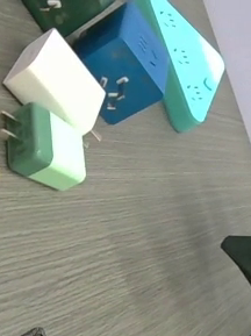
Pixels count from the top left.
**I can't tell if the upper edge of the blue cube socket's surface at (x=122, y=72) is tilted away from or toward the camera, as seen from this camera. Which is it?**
toward the camera

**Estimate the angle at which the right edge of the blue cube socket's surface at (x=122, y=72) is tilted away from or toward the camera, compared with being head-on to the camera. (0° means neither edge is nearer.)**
6 deg toward the camera

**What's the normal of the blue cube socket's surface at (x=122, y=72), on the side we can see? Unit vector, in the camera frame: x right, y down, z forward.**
(-0.08, 0.65, -0.75)

